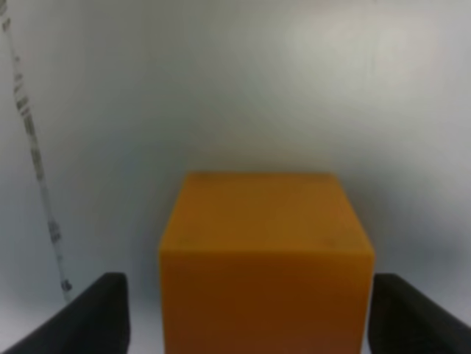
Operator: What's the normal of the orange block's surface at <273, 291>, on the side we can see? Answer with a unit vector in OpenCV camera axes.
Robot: x=0.01, y=0.32, z=-0.95
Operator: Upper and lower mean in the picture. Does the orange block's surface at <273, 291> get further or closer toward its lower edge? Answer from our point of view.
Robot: further
